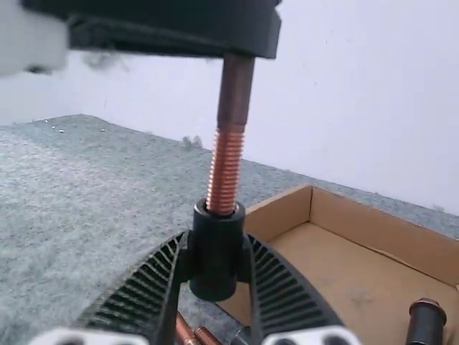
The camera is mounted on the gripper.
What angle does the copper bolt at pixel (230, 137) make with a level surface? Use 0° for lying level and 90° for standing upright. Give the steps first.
Ends: upper (240, 55); lower (220, 215)
Axis, lower to upper (right, down, forward): x=0.12, y=-0.96, z=-0.24
Up: x=0.06, y=-0.92, z=-0.38
Result: 81°.
